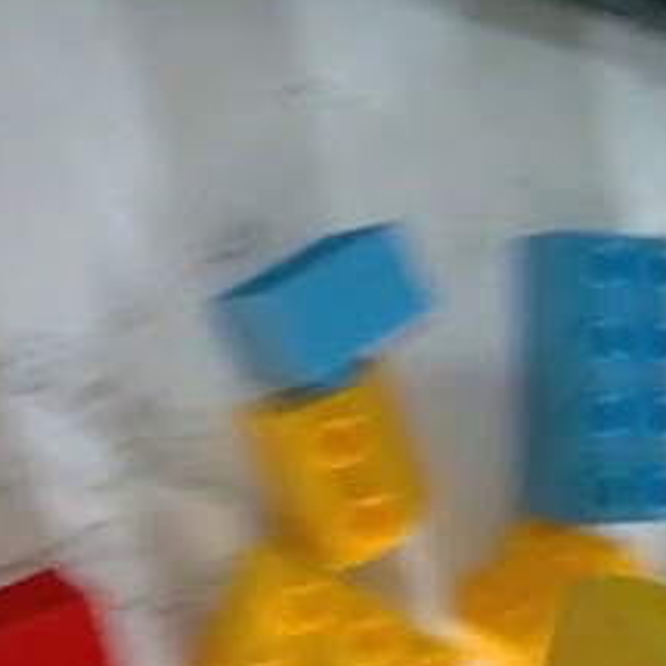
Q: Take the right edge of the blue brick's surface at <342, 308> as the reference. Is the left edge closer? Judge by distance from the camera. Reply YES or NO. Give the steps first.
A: Normal (right, down, forward): (0.42, -0.02, -0.91)
Result: YES
